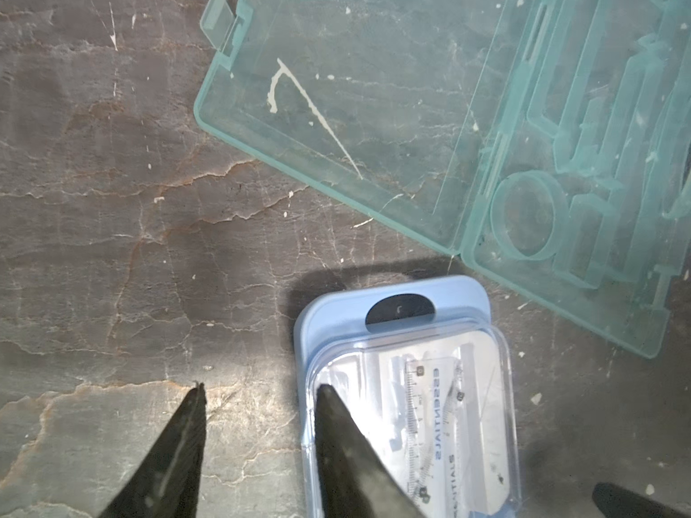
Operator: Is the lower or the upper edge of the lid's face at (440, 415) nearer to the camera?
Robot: Upper
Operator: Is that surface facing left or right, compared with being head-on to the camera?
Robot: Right
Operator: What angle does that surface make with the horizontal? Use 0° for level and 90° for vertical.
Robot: 2°
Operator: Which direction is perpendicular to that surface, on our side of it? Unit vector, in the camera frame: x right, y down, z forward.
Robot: (0.47, 0.08, -0.88)
